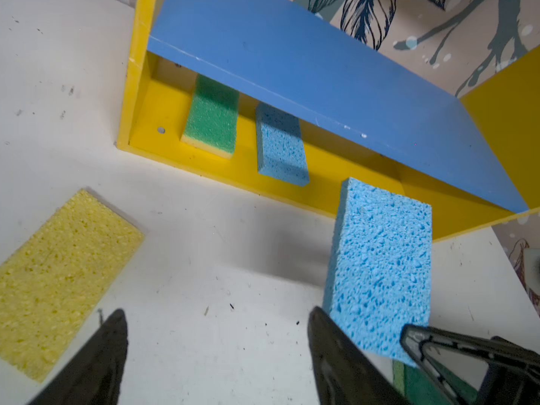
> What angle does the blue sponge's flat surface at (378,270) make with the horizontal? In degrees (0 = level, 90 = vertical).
21 degrees
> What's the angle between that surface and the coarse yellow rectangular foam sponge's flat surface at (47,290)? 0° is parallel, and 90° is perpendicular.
21 degrees
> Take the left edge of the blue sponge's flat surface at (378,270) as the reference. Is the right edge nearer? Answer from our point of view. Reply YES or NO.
NO
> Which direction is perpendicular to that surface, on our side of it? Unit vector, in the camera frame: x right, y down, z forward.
(0.38, -0.15, -0.91)
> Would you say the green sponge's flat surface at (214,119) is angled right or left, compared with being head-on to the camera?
Right
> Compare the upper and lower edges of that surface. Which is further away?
Upper
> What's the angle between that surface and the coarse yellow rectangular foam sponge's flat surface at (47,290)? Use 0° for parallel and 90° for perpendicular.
1 degree
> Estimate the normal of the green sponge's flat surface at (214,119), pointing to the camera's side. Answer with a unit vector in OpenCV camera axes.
(0.54, -0.41, -0.73)
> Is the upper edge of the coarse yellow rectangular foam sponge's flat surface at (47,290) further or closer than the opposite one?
Further
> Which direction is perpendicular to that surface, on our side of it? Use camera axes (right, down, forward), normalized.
(0.56, -0.41, -0.72)
